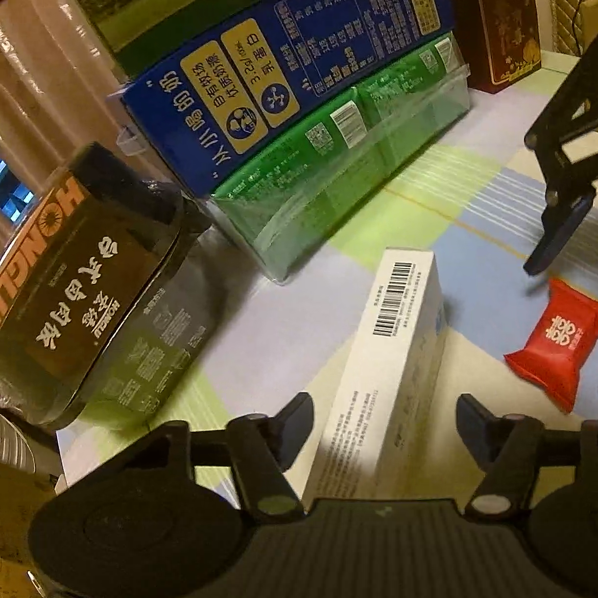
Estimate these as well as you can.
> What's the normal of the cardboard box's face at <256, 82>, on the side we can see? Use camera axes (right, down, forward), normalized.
[0.53, 0.43, -0.73]
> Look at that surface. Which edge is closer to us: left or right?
the left edge
